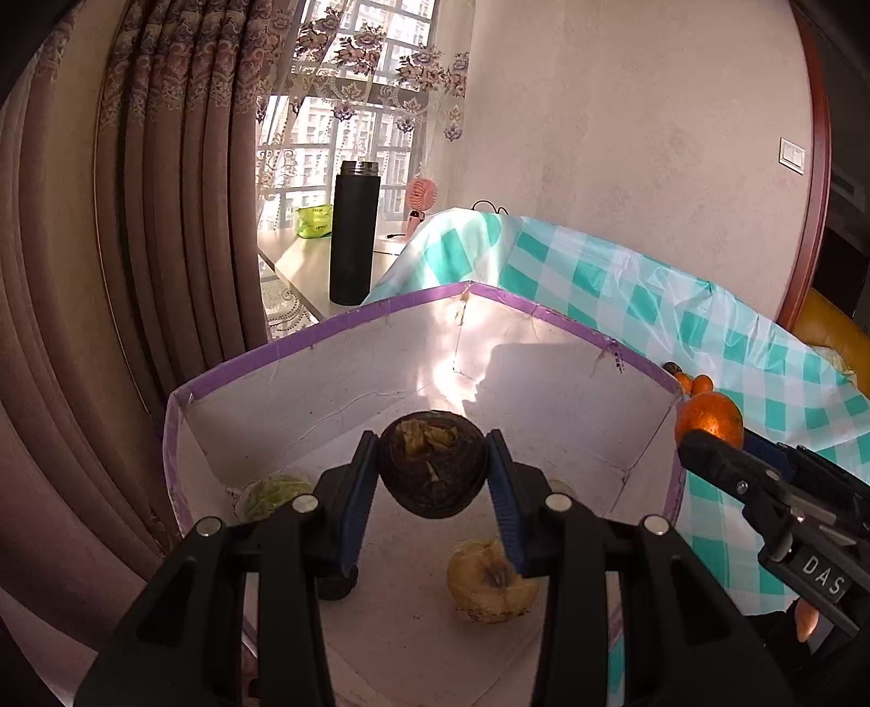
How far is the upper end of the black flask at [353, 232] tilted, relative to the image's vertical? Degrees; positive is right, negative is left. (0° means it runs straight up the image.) 4
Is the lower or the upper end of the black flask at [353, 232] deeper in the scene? Lower
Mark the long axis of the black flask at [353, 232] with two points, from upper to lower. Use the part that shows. [360, 160] and [349, 305]
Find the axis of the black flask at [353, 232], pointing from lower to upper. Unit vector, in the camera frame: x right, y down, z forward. x=0.14, y=-0.87, z=-0.47
